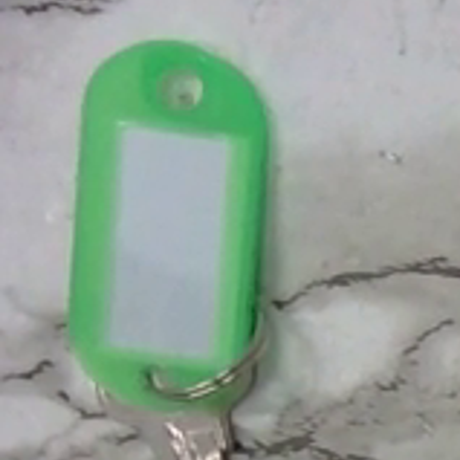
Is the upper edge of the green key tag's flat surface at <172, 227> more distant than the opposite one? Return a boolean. true
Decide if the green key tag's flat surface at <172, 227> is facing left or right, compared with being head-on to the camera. left
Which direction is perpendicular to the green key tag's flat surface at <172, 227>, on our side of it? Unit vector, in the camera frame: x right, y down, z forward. x=-0.42, y=-0.29, z=-0.86
